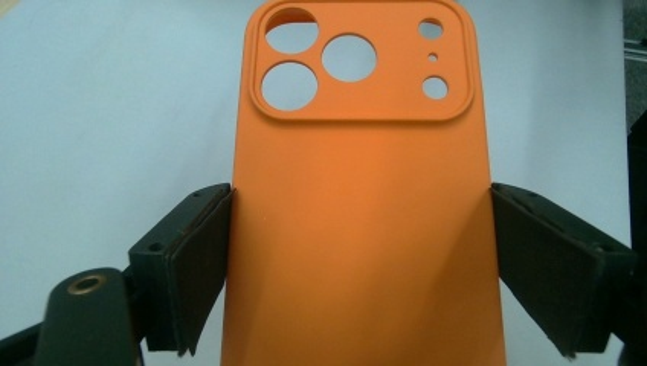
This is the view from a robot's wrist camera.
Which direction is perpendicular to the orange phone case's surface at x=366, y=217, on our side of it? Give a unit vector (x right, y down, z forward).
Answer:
(-0.03, -0.20, -0.98)
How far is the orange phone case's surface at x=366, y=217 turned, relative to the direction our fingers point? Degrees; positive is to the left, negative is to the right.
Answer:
2
